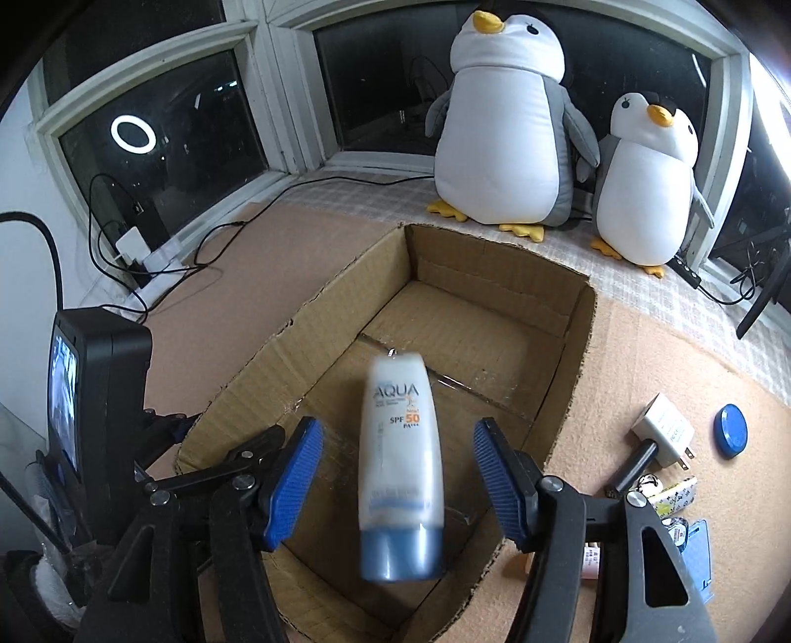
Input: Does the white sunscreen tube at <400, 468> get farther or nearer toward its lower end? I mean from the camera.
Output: nearer
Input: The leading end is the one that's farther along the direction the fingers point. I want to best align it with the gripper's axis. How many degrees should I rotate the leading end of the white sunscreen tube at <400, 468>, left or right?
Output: turn it 1° right
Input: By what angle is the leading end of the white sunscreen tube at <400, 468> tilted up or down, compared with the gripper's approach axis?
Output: 29° up
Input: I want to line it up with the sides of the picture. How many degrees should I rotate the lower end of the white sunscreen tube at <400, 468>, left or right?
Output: turn it 1° left
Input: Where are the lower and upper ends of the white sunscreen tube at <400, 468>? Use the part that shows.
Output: <402, 581> and <398, 353>
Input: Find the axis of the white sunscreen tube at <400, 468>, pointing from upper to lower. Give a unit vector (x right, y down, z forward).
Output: (0.01, 0.64, -0.76)
